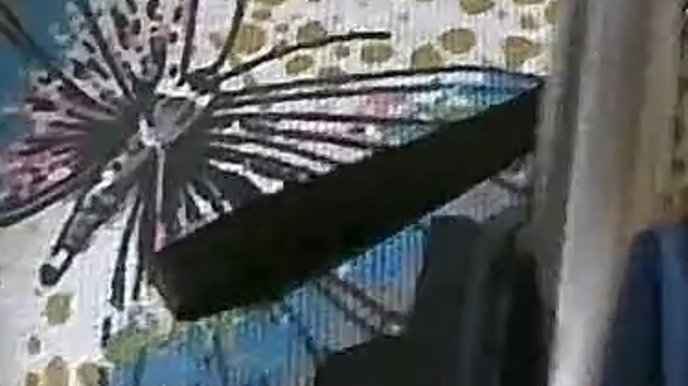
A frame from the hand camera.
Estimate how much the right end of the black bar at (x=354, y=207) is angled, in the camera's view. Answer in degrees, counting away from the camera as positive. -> 14
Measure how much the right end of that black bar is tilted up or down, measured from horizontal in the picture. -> up by 26°
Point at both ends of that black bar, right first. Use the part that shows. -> (x=548, y=110) and (x=160, y=301)
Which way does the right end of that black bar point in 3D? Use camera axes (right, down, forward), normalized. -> x=0.87, y=-0.43, z=0.22
